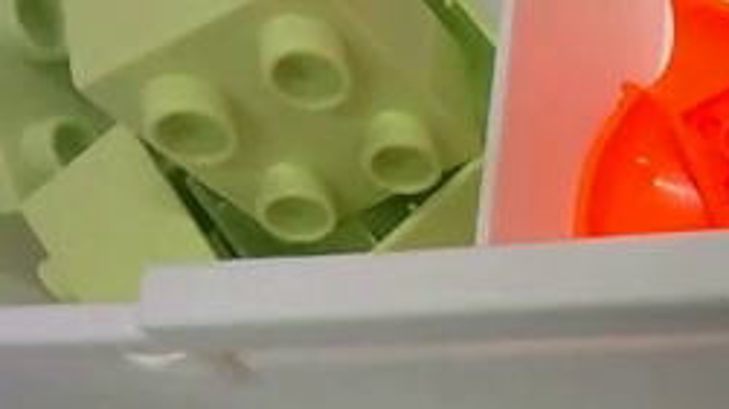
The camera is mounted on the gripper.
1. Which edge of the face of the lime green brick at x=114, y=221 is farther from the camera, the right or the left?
the left edge
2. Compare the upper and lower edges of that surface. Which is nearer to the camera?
the lower edge
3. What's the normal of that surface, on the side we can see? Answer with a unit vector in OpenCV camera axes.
[-0.47, -0.40, -0.79]
